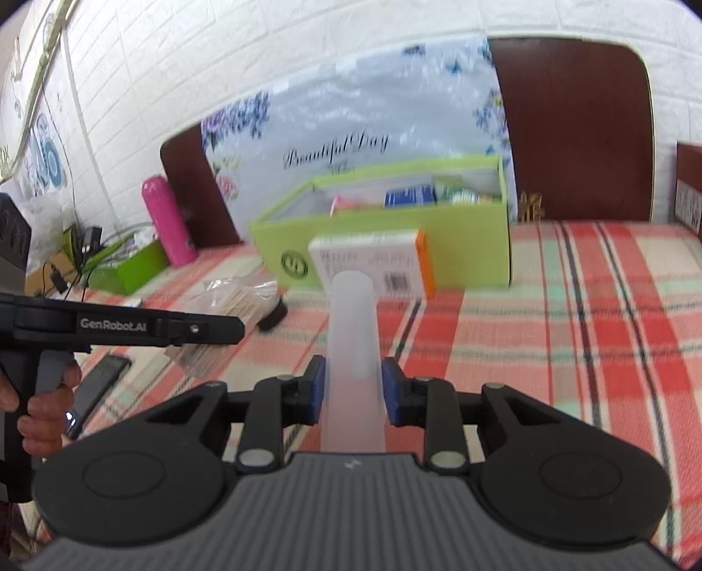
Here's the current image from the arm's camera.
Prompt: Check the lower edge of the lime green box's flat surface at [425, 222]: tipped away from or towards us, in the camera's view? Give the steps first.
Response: Normal (right, down, forward): x=-0.37, y=0.61, z=-0.70
Result: Away from us.

